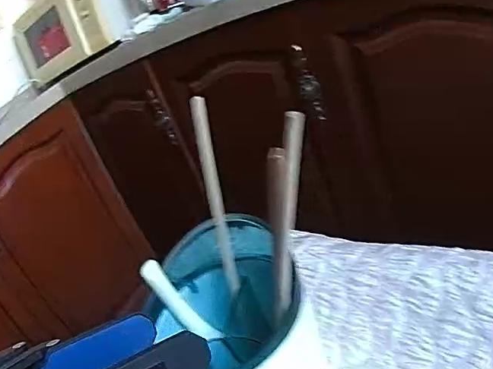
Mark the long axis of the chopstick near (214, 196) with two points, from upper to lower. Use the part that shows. (197, 95) and (237, 296)
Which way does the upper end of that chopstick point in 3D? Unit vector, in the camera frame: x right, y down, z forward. x=-0.20, y=-0.98, z=-0.05
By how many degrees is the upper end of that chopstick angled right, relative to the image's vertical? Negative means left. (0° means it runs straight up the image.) -11
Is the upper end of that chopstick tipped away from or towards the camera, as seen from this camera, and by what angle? towards by 4°
